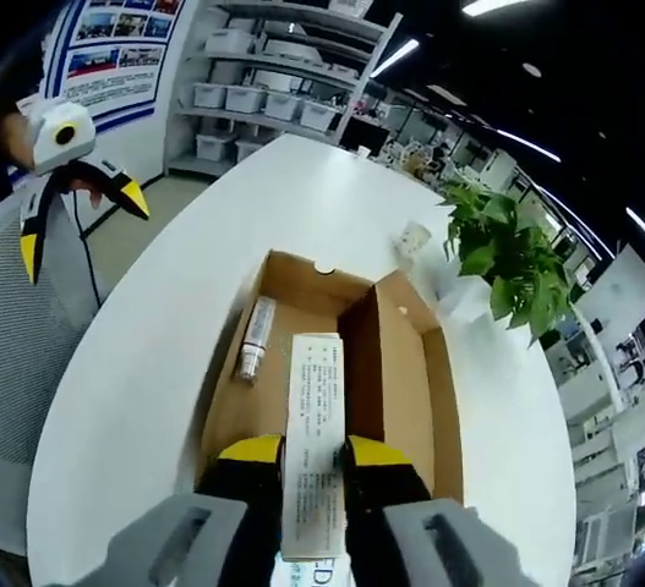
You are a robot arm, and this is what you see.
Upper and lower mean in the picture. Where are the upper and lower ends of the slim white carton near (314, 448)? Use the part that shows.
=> (317, 332) and (310, 561)
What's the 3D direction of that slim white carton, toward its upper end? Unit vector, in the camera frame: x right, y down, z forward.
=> (0.01, -0.77, 0.63)
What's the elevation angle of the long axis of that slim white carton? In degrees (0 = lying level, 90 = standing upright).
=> 5°
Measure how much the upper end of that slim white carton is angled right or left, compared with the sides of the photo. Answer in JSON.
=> {"direction": "right", "degrees": 2}
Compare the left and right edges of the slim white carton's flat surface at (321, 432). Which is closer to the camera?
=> left
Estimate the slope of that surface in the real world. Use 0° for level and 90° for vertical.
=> 10°
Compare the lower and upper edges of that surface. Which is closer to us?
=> lower
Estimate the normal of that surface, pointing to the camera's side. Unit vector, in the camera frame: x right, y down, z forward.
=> (0.21, -0.63, -0.75)
